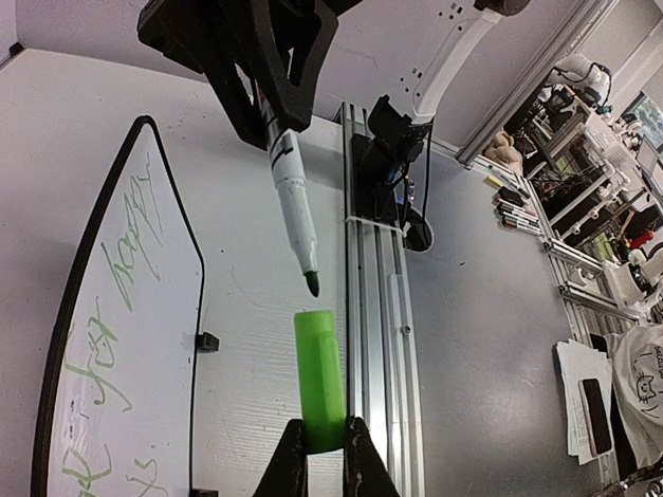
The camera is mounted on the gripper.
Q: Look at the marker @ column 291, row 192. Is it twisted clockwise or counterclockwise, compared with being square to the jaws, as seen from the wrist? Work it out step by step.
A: Ends: upper column 267, row 87; lower column 317, row 296
Axis, lower to upper (right, down, forward): x=-0.25, y=-0.93, z=0.26
Fingers: x=0.00, y=-0.43, z=0.90
Result: Counterclockwise
